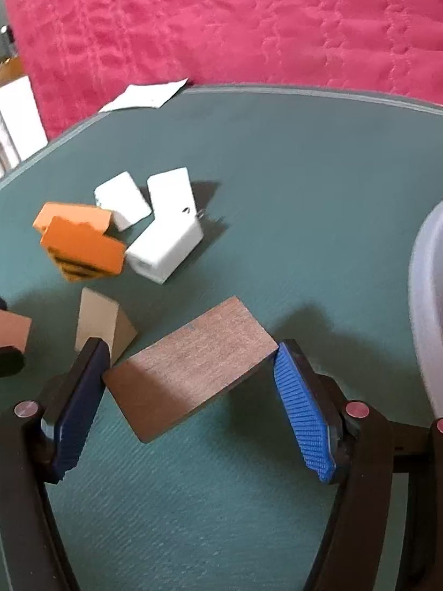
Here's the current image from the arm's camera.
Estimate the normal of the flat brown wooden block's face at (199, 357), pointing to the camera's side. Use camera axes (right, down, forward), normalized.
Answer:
x=0.04, y=-0.50, z=-0.86
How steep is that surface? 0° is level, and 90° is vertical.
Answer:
14 deg
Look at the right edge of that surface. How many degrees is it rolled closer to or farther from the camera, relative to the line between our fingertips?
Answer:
3 deg closer to the camera
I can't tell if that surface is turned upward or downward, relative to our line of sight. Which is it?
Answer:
upward
